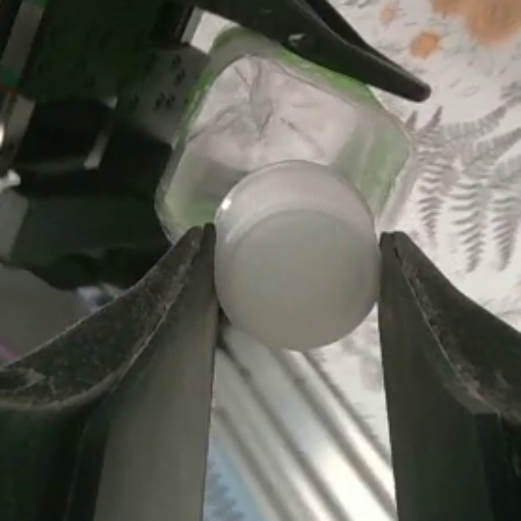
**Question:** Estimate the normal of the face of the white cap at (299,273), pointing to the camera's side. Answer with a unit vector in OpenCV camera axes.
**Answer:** x=-0.01, y=0.34, z=-0.94

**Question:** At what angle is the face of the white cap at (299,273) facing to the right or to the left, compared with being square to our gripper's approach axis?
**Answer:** 4° to the right

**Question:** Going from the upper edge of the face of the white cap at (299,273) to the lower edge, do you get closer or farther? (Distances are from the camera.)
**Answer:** farther

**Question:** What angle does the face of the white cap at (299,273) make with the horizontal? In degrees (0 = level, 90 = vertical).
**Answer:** 51°

